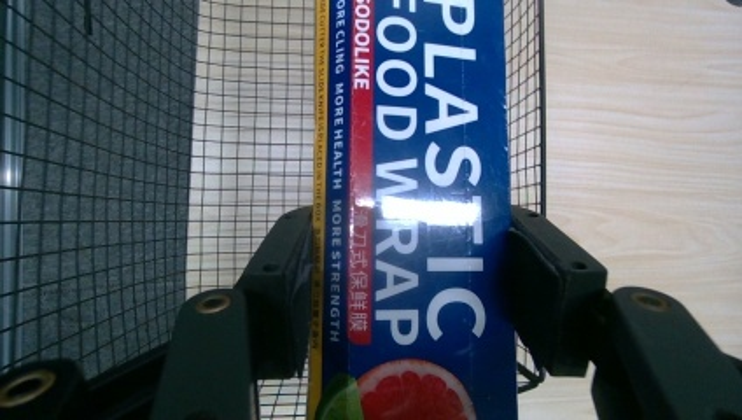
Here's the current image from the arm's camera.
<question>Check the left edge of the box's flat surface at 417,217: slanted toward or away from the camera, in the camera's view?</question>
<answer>toward</answer>
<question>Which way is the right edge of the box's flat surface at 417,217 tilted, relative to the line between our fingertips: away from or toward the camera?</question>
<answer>away</answer>
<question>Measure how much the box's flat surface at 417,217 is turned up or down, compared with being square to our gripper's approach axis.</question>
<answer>up by 26 deg</answer>
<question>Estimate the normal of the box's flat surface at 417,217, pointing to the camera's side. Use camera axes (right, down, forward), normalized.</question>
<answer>x=0.20, y=-0.14, z=-0.97</answer>
